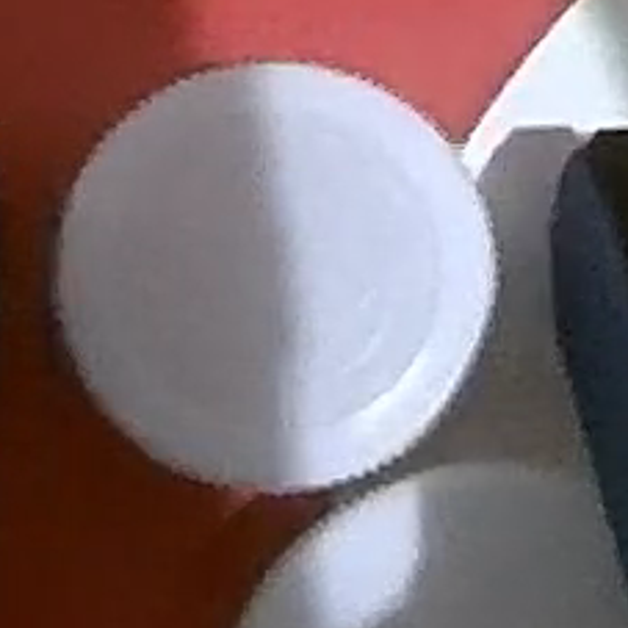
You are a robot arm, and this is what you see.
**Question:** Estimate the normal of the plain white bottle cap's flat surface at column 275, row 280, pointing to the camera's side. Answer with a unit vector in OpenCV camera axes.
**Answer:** x=0.00, y=-0.19, z=-0.98

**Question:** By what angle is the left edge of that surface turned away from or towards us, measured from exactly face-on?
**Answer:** 1 degree away from us

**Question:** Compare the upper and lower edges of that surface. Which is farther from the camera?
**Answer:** the upper edge

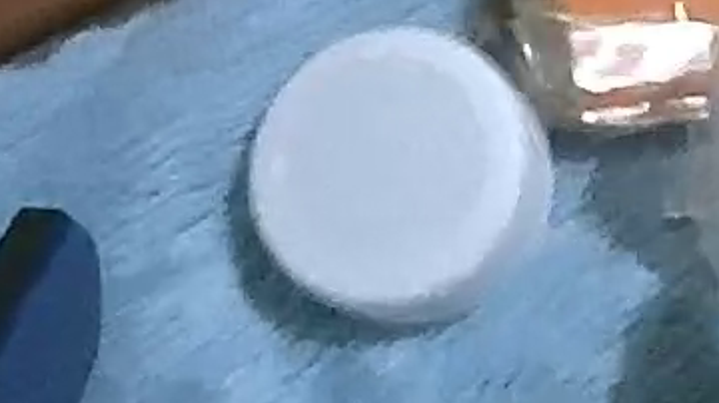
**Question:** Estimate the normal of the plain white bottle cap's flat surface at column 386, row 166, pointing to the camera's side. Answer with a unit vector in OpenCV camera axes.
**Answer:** x=-0.30, y=-0.23, z=-0.93

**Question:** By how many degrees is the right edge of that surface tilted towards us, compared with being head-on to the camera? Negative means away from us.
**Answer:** 17

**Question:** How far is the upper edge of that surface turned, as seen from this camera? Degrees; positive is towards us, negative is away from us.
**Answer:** -15

